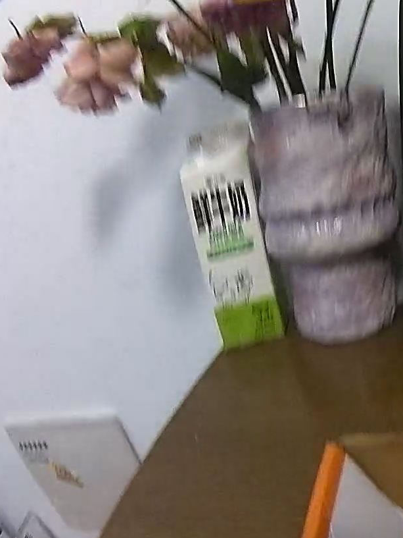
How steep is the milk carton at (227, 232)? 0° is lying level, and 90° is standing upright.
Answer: 86 deg
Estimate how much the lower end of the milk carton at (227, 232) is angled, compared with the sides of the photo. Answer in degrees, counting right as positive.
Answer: 12
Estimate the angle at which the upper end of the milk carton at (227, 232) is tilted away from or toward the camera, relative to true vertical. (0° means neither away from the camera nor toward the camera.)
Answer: 4 deg away from the camera
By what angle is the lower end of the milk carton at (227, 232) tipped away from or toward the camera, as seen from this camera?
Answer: 8 deg away from the camera
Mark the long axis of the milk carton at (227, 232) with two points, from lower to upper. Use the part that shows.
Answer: (256, 344) and (206, 119)
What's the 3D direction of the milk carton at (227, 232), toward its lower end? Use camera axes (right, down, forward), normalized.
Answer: (0.30, 0.94, 0.18)
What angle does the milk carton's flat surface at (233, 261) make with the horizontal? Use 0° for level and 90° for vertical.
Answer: 88 deg
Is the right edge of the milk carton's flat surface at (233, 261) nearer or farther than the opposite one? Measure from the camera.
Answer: nearer
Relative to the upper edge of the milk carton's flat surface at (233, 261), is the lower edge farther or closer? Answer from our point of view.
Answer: farther
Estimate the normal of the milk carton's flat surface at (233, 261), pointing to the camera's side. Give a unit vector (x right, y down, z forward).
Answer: (-0.29, 0.29, -0.91)
